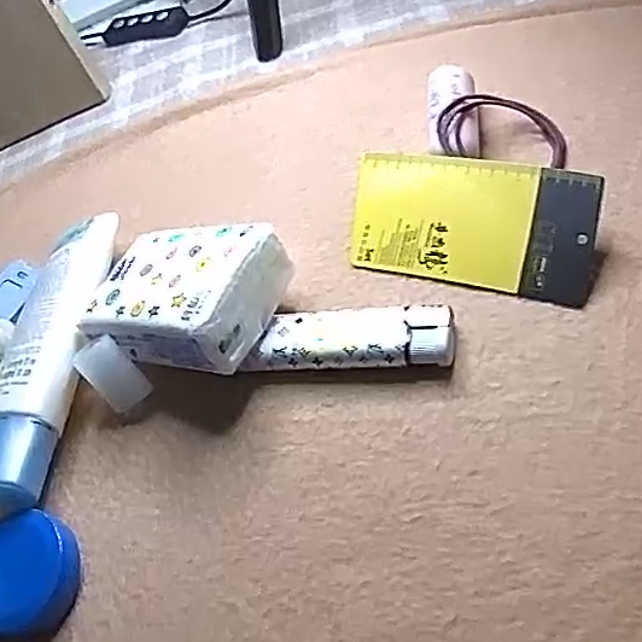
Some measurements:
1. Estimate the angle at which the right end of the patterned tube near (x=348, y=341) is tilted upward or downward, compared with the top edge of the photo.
3° up
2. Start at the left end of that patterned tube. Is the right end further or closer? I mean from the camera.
closer
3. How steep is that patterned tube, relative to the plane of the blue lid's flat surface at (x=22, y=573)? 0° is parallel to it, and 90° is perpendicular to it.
1°
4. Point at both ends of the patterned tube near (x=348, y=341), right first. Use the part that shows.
(x=457, y=337) and (x=240, y=347)
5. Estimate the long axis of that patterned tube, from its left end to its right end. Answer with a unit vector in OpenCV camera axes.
x=0.93, y=-0.07, z=-0.36
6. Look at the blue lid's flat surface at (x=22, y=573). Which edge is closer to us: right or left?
right
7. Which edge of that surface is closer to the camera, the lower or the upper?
lower
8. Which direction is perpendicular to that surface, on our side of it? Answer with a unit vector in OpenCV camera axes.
x=-0.32, y=-0.57, z=-0.76
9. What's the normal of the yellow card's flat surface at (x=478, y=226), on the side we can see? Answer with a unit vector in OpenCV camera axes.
x=-0.47, y=-0.21, z=-0.86
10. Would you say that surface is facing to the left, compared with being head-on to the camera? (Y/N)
Y
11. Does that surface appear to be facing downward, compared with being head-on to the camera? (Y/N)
N
